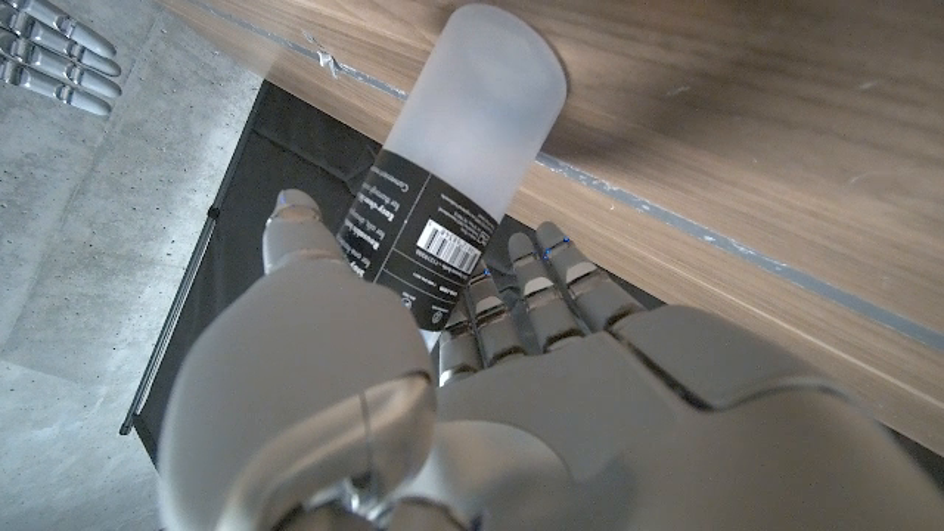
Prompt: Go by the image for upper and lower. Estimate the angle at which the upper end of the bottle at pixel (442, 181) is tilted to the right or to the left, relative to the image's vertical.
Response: right by 27 degrees

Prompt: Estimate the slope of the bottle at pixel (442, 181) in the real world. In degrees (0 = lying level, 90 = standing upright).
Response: 85 degrees

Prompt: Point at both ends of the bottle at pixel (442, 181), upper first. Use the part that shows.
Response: (523, 22) and (373, 316)

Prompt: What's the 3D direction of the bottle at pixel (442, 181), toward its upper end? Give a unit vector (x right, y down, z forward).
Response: [0.48, -0.88, 0.06]

